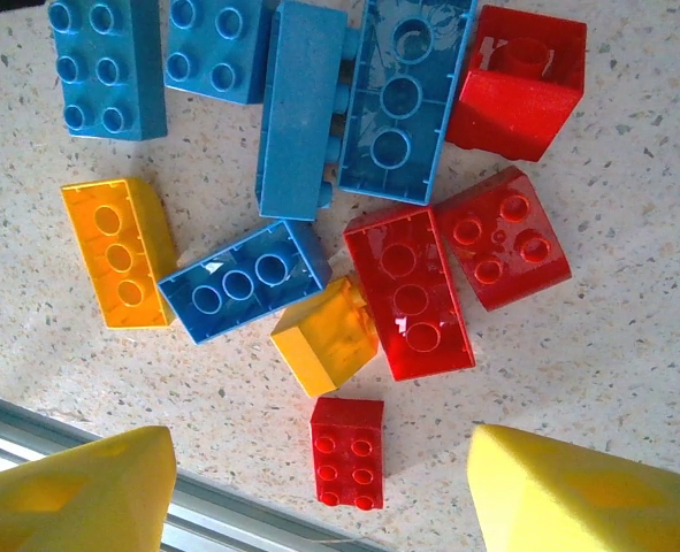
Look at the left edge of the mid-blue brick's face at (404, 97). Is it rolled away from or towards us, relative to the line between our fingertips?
Away from us

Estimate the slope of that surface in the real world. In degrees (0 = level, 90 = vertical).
1 degree

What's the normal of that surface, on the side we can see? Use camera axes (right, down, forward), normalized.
[-0.18, 0.36, -0.92]

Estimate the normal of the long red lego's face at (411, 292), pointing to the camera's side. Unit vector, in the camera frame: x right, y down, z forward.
[-0.13, 0.33, -0.94]

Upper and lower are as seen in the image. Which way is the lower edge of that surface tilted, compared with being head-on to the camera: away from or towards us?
Away from us

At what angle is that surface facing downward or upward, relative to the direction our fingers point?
Upward by 6 degrees

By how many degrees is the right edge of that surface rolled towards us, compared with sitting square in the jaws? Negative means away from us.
10

